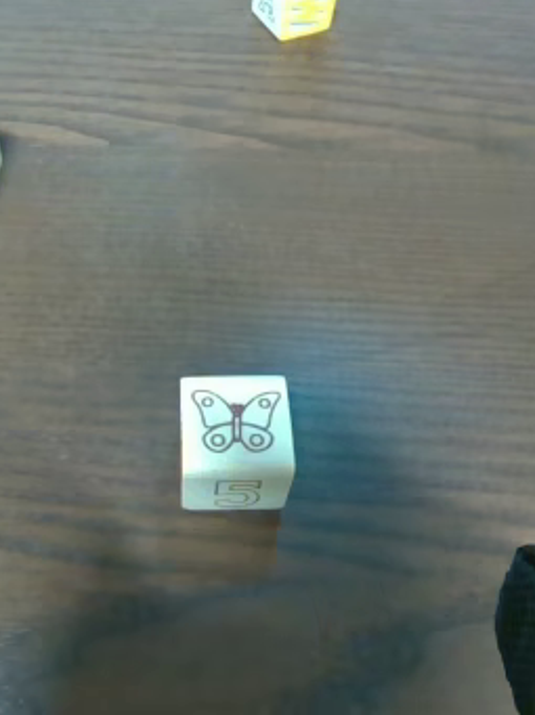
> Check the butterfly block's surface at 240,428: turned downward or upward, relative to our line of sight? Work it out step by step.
Normal (right, down, forward): x=0.09, y=-0.50, z=-0.86
Result: Upward
